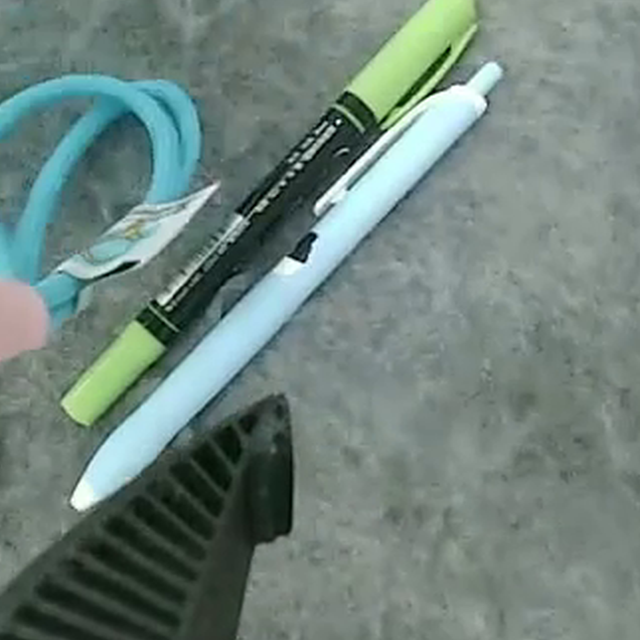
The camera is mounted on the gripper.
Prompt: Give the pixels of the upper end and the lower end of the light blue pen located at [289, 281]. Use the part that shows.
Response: [493, 62] and [75, 508]

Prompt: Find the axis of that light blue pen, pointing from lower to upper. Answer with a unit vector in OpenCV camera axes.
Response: x=0.68, y=-0.73, z=0.08

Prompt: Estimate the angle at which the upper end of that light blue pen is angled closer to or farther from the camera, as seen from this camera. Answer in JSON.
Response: {"direction": "farther", "degrees": 5}

